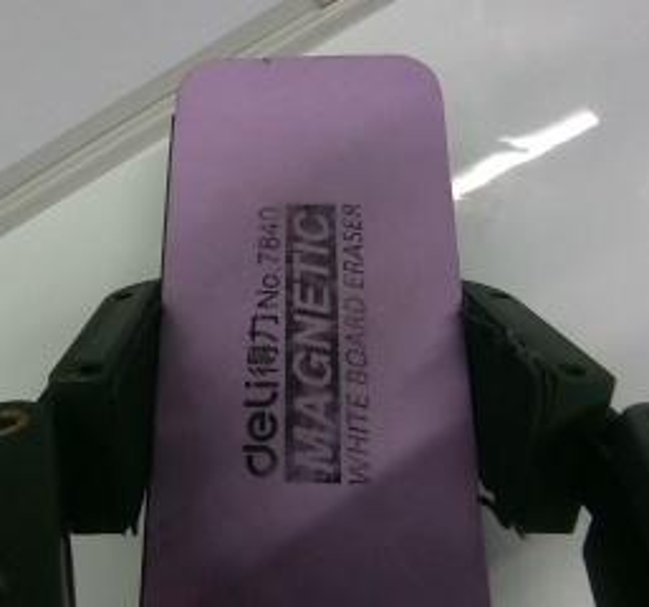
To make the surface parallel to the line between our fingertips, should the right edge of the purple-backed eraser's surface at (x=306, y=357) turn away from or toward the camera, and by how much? Turn it away from the camera by 3 degrees
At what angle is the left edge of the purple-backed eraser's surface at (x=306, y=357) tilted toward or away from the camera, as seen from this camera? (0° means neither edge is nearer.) Toward by 2 degrees
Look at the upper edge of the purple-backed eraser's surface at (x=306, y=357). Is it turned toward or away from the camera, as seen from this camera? Away
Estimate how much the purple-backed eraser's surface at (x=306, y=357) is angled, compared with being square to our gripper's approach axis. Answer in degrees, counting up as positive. 33
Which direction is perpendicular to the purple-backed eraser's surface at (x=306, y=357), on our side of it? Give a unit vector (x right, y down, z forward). x=0.07, y=-0.27, z=-0.96
